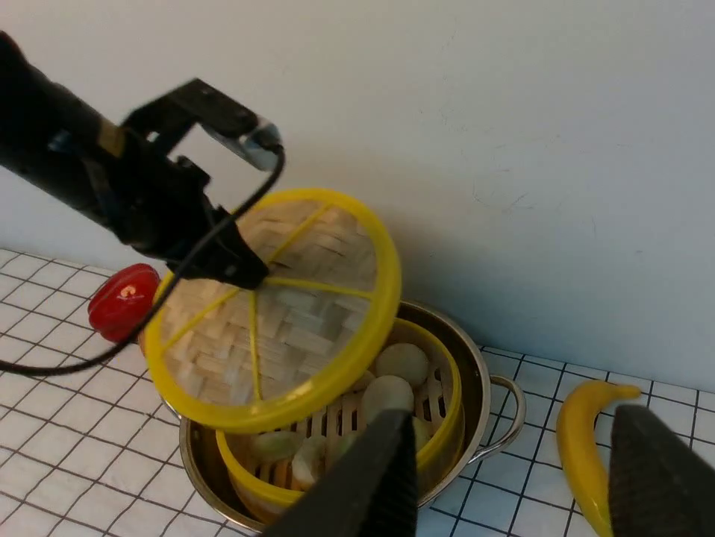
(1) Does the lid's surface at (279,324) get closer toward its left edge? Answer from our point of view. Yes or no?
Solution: no
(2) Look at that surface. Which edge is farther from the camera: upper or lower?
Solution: the upper edge
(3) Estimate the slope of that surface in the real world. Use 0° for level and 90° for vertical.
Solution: 14 degrees
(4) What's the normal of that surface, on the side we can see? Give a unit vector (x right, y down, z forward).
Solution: (-0.27, -0.61, -0.75)
